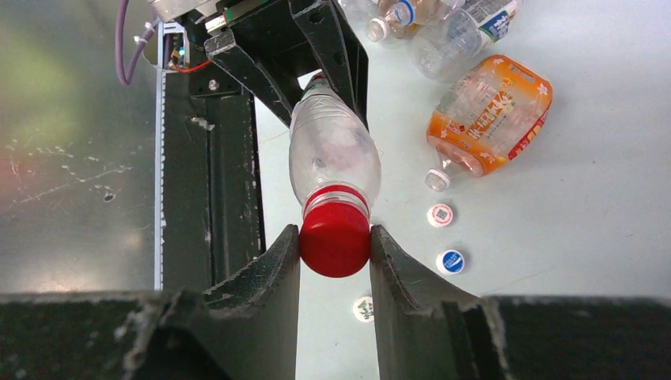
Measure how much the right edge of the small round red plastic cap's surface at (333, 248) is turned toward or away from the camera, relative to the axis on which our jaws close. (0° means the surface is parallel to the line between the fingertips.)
1° away
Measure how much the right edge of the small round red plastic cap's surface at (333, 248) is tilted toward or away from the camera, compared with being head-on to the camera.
0°
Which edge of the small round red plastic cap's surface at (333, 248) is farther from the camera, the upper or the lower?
lower
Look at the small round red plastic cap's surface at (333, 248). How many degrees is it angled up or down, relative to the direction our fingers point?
30° up
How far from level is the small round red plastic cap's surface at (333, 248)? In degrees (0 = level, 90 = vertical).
36°
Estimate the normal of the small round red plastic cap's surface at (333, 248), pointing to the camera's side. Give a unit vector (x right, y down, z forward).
x=0.00, y=0.34, z=-0.94
